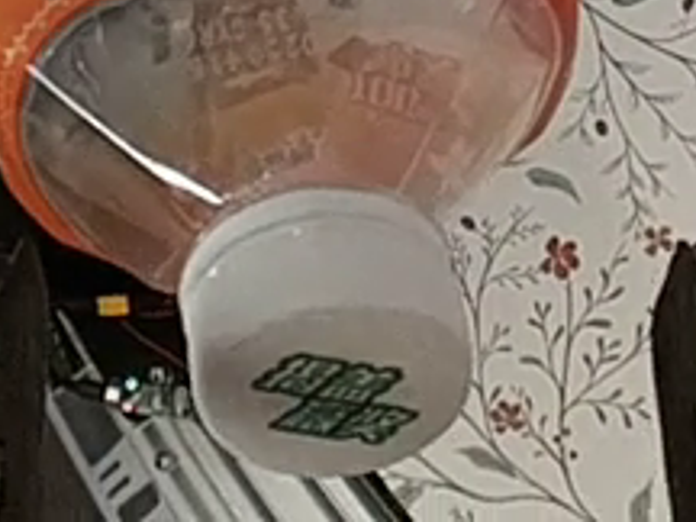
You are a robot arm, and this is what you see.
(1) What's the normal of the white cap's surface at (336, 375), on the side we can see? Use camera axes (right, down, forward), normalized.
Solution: x=0.13, y=0.59, z=-0.80
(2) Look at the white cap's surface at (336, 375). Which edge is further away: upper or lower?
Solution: The lower edge
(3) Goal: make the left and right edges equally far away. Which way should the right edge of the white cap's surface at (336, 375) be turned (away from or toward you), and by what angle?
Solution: Turn it toward me by 10°
